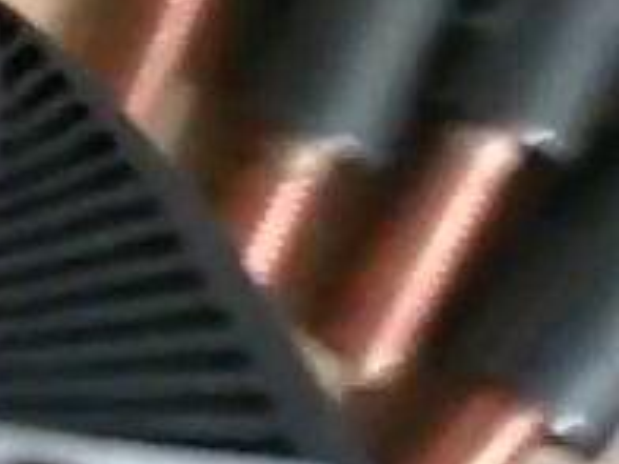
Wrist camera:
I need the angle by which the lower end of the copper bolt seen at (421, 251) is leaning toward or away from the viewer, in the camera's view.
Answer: 2 deg toward
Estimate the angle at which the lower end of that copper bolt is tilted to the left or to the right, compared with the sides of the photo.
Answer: 32 deg left
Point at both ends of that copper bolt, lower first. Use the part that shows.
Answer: (343, 375) and (499, 128)
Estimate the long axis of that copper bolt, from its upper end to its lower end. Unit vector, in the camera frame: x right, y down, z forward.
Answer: (-0.54, 0.84, -0.01)
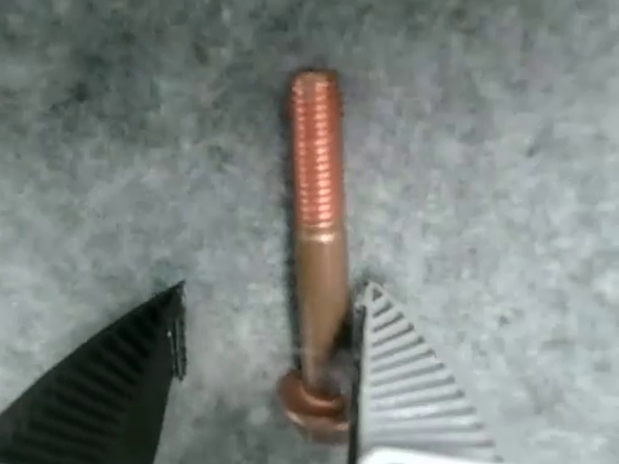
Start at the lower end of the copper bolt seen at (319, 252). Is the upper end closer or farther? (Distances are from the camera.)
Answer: Closer
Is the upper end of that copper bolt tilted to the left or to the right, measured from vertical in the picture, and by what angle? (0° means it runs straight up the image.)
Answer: 1 deg right
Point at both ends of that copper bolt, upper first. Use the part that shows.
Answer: (324, 71) and (315, 439)
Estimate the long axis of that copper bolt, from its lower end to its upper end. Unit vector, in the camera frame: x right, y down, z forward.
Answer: (0.02, -0.92, -0.39)
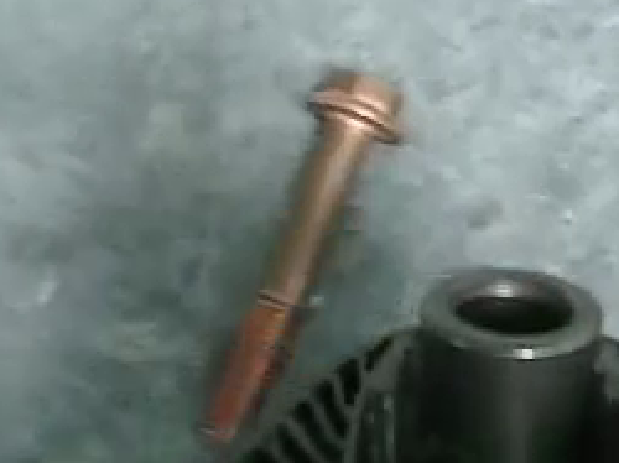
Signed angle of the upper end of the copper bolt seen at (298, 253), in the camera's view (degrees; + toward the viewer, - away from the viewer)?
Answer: -7
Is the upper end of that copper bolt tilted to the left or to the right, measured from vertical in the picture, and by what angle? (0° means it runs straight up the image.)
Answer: 21 deg right
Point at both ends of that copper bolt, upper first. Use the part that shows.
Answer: (368, 74) and (224, 443)
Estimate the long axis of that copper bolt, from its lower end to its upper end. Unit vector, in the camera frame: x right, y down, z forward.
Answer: (0.35, -0.93, 0.13)
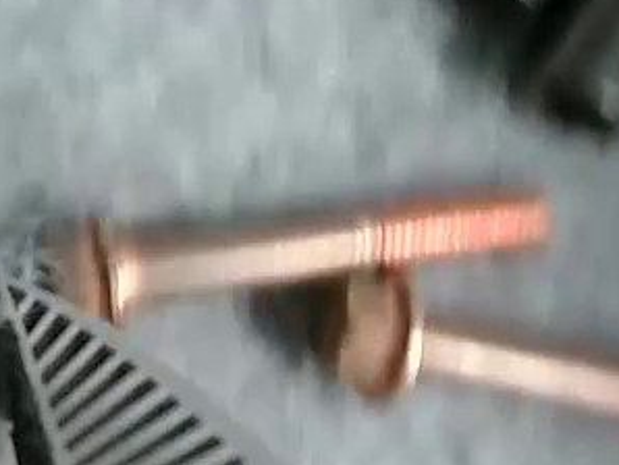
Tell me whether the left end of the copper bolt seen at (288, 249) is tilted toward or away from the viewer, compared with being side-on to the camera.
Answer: Toward
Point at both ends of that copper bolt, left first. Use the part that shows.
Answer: (58, 279) and (548, 216)
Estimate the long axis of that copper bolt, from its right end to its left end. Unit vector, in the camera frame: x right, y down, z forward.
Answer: (-0.94, 0.14, -0.32)
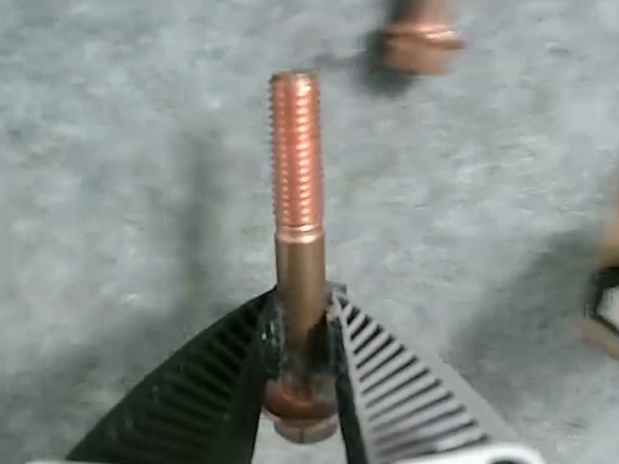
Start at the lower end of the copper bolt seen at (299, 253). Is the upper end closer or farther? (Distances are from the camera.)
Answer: Closer
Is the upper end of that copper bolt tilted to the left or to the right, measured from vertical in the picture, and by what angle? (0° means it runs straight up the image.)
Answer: 1 deg left
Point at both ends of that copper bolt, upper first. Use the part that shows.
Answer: (295, 72) and (304, 441)
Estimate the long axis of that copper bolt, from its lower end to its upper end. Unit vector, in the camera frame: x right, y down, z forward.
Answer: (-0.02, -0.96, -0.26)
